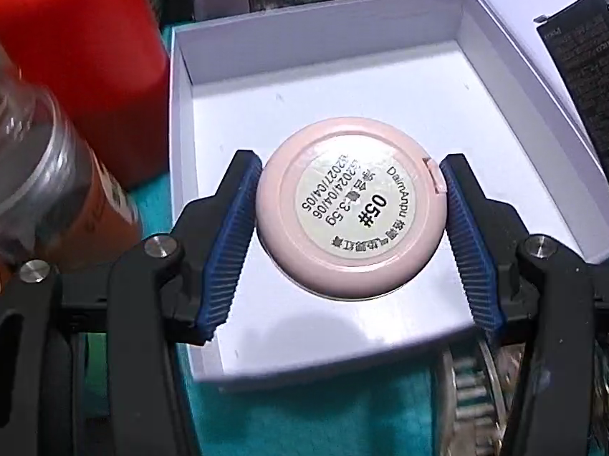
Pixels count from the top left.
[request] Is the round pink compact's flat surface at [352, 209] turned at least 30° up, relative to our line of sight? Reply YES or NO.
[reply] NO
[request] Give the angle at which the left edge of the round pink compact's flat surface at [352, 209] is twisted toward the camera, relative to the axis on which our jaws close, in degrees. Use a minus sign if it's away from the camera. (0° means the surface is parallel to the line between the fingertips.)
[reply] 1
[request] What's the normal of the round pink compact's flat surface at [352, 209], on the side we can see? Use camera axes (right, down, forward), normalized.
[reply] x=-0.05, y=-0.22, z=-0.97
